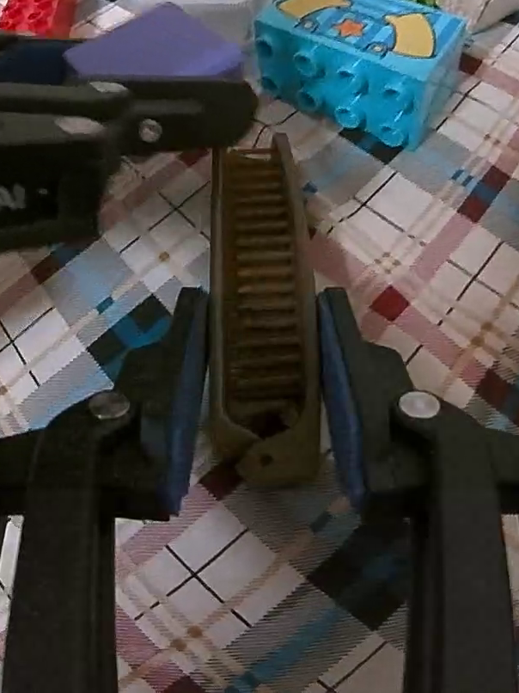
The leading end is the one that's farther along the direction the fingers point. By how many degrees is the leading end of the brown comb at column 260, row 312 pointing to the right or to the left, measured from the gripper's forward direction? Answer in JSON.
{"direction": "none", "degrees": 0}

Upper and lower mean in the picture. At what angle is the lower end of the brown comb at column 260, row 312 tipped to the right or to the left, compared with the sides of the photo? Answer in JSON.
{"direction": "none", "degrees": 0}

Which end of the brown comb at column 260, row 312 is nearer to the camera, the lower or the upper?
lower

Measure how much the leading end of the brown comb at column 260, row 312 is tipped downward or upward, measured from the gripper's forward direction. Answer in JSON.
{"direction": "up", "degrees": 34}

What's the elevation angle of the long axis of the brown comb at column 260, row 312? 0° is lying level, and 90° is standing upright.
0°

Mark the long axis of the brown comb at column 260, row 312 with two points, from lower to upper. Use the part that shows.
column 259, row 487 and column 261, row 135

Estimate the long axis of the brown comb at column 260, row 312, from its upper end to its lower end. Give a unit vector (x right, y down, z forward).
x=0.00, y=0.93, z=-0.37

